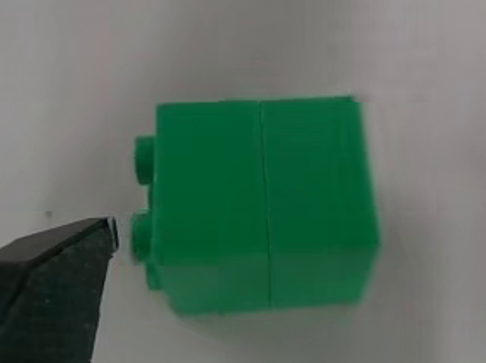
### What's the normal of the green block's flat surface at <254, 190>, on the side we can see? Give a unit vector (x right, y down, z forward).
[-0.02, -0.40, -0.91]

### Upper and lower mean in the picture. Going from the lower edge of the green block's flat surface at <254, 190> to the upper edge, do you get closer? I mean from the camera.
no

